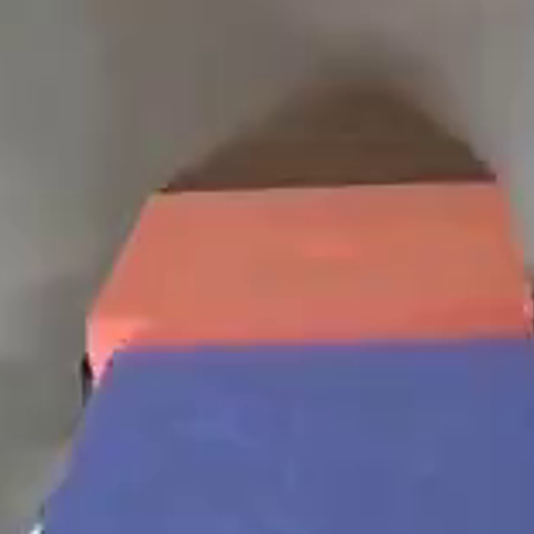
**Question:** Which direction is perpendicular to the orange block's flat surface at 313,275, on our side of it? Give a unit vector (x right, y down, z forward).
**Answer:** x=-0.04, y=-0.94, z=-0.34

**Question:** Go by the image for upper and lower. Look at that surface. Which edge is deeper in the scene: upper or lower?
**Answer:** Upper.

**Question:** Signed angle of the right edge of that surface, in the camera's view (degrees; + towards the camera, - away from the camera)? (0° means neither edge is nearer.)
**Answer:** 4

